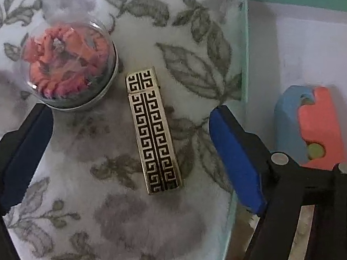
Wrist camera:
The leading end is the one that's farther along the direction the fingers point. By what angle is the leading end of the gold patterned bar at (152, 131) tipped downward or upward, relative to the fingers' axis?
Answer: 42 degrees up
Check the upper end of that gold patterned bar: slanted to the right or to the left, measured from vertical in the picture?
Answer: left
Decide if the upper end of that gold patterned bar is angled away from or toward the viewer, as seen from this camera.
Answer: away
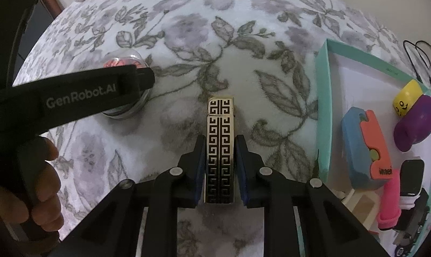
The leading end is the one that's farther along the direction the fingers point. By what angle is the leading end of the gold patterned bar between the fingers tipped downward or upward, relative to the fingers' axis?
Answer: 49 degrees up
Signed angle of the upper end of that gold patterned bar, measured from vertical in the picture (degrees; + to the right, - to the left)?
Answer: 0
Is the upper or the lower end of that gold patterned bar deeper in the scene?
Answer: upper
